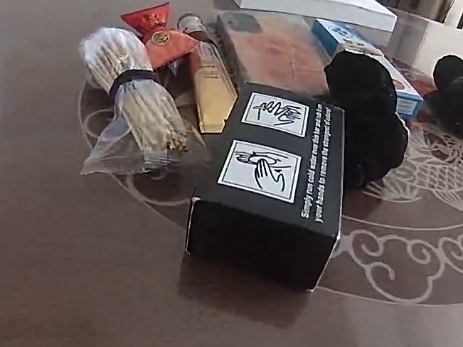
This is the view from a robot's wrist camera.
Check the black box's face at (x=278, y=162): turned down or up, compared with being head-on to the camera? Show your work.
Normal (right, down, forward): (0.15, -0.75, -0.65)
Result: up
